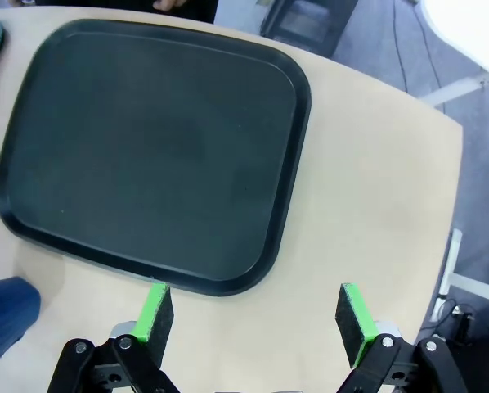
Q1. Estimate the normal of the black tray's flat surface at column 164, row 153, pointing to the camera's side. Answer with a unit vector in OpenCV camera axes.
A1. x=0.07, y=-0.01, z=-1.00

